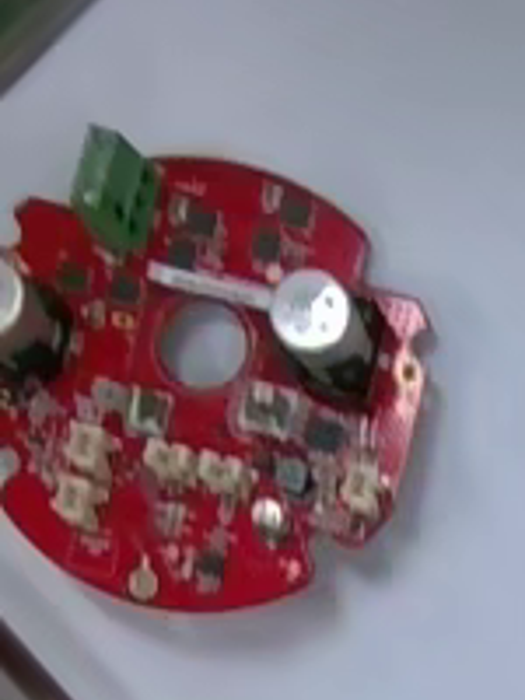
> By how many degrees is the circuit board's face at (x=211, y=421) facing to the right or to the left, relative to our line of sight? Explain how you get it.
Normal (right, down, forward): x=-0.32, y=-0.40, z=-0.86
Result: 22° left
